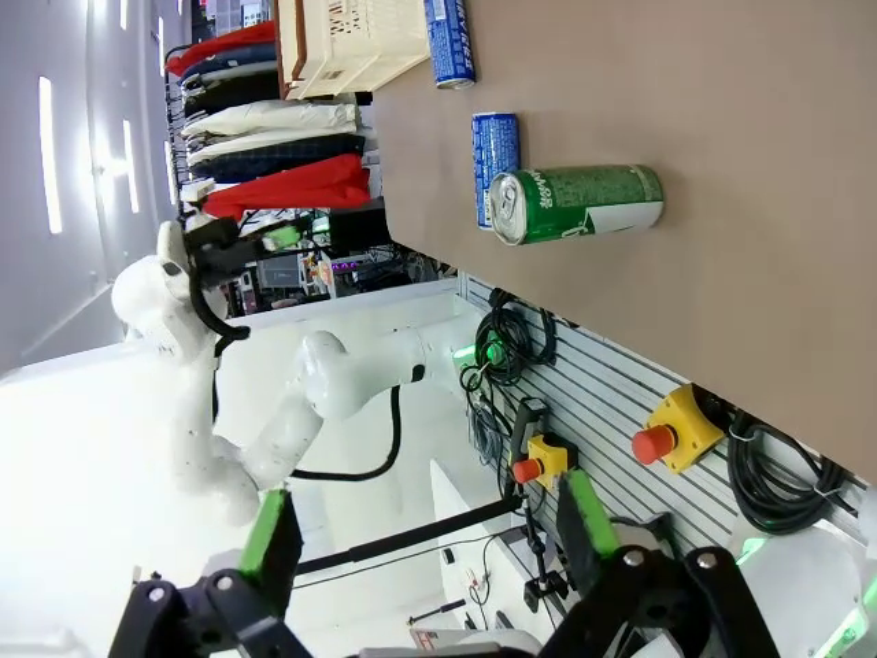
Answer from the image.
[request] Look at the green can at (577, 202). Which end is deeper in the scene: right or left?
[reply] The right end.
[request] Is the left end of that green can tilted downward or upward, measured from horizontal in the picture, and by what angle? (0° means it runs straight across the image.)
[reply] Downward by 6 degrees.
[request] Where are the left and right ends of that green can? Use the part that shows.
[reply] (491, 213) and (662, 195)
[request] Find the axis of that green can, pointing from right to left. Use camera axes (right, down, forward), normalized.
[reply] [-0.95, 0.20, -0.25]
